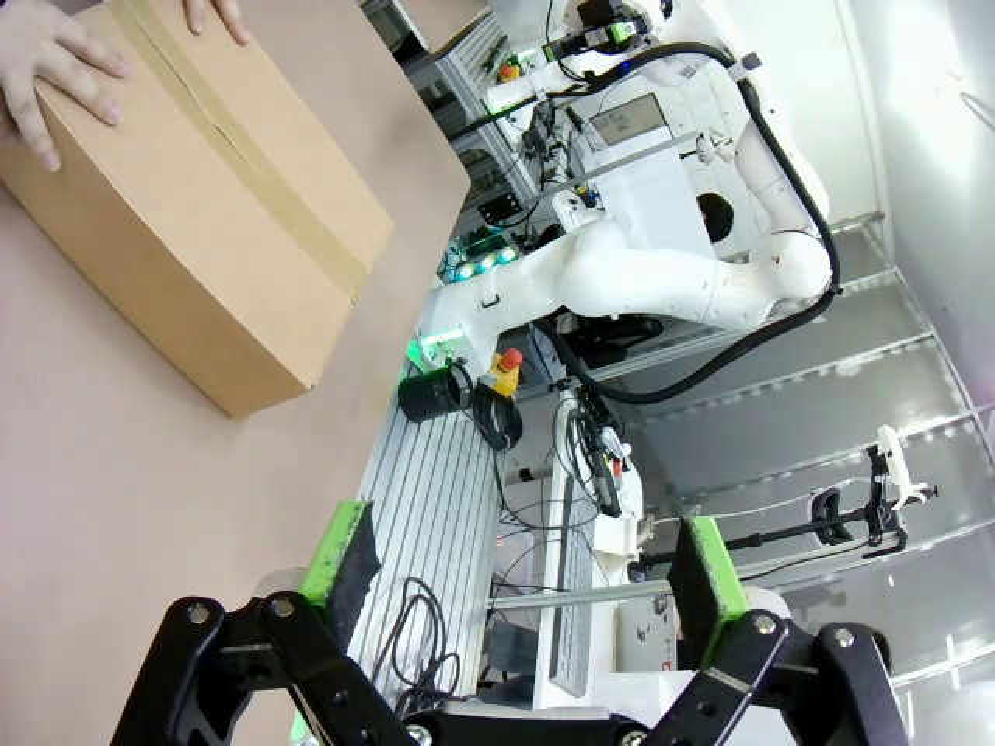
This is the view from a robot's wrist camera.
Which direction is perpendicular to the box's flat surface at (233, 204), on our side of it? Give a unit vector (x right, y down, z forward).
[0.86, -0.27, -0.43]
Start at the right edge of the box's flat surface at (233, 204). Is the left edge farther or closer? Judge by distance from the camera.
closer
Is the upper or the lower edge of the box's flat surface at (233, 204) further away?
the upper edge
